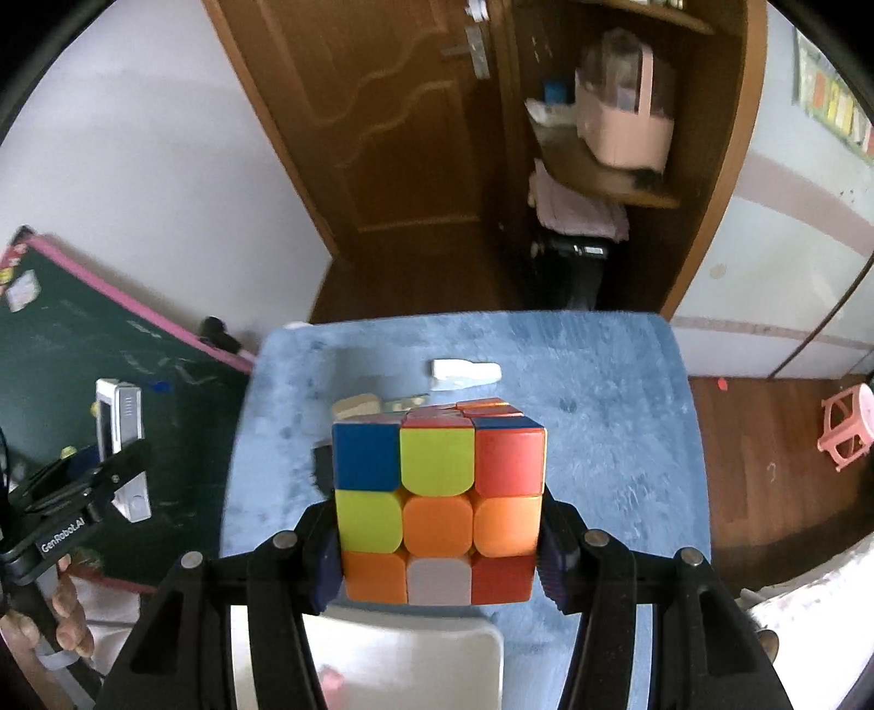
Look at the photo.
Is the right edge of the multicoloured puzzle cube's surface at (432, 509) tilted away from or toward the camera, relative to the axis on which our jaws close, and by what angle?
2° toward
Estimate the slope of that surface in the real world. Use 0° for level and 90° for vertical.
29°
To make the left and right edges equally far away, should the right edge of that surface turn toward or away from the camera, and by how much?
turn it 4° away from the camera
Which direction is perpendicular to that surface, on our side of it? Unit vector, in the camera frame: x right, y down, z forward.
(-0.05, -0.05, -1.00)
